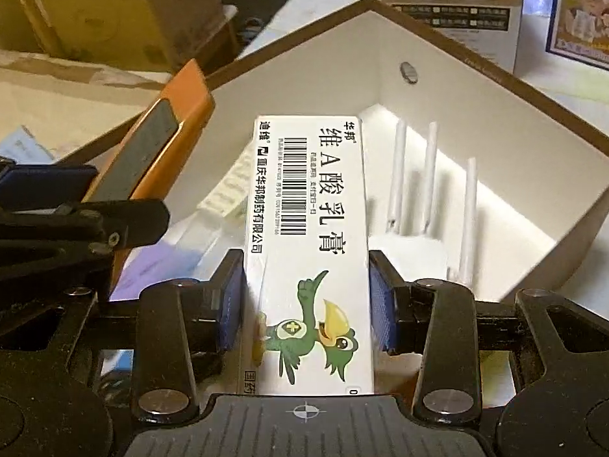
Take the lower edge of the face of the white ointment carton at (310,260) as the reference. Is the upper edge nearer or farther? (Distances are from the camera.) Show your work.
Normal (right, down, forward): x=-0.03, y=-0.42, z=-0.91
Result: Farther.

